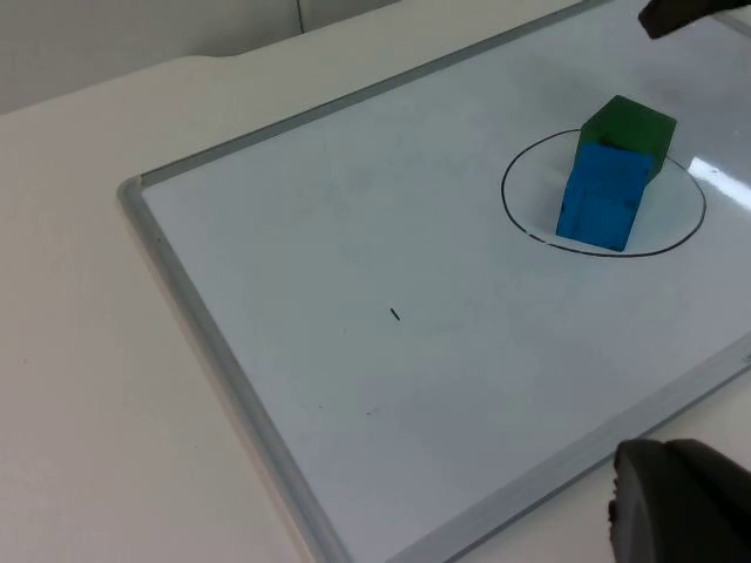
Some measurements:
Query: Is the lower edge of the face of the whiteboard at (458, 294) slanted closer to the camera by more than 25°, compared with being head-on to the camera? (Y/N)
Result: Y
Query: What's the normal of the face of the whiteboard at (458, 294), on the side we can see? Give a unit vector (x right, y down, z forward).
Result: (-0.06, -0.66, -0.75)
